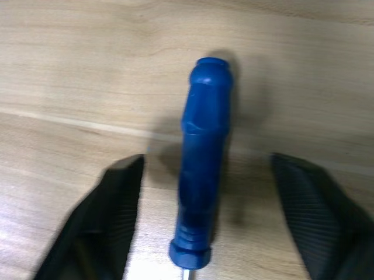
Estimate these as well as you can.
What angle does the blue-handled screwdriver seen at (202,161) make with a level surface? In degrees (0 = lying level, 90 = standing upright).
1°

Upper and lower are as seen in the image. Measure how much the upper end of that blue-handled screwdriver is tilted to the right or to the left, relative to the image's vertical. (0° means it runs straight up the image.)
7° to the right

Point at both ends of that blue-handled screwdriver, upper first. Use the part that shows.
(214,57) and (188,271)

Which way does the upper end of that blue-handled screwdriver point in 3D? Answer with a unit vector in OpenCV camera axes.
[0.12, -0.99, 0.05]

